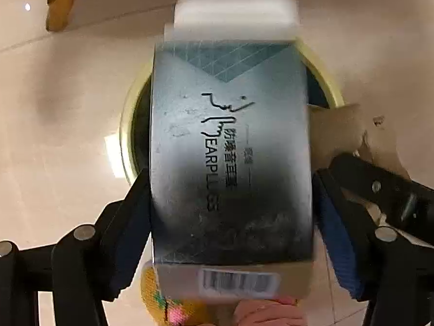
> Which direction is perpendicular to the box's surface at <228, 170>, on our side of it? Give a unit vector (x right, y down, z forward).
[-0.03, 0.08, -1.00]
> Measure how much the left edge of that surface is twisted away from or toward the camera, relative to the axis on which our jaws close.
1° toward the camera
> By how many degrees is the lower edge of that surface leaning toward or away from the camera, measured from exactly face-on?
6° away from the camera
